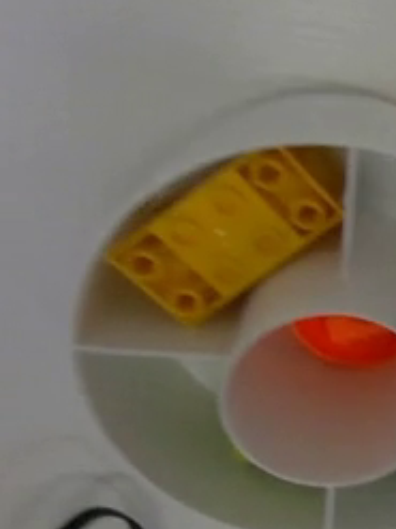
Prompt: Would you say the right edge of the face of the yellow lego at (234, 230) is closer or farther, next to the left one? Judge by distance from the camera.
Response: Closer.

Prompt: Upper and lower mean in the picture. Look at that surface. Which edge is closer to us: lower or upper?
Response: The upper edge.

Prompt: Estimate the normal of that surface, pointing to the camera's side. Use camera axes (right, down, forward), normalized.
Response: x=-0.18, y=0.37, z=-0.91

